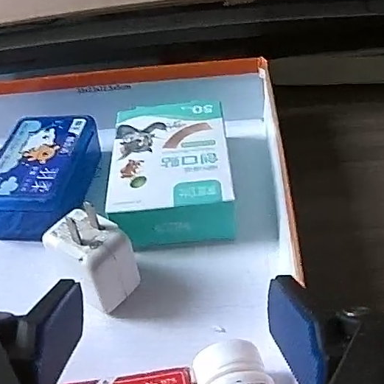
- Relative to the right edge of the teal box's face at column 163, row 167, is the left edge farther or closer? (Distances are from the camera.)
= Farther
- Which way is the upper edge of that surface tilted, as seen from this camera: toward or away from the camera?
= Away from the camera
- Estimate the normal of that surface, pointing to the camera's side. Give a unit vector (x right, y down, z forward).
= x=-0.10, y=-0.74, z=-0.67
